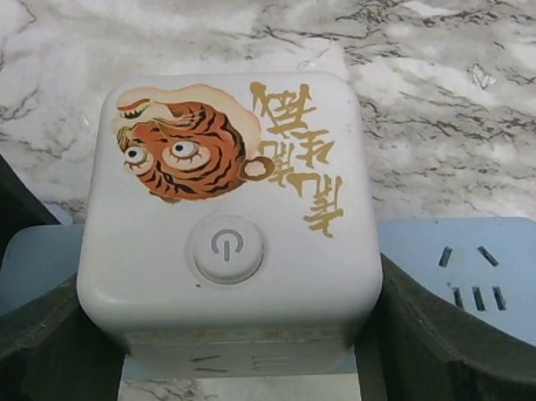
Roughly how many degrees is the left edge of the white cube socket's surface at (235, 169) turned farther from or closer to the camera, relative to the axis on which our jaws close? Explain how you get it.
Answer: Normal (right, down, forward): (0.01, -0.47, -0.88)
Line between the fingertips: (1.00, -0.02, -0.02)
Result: 2° closer
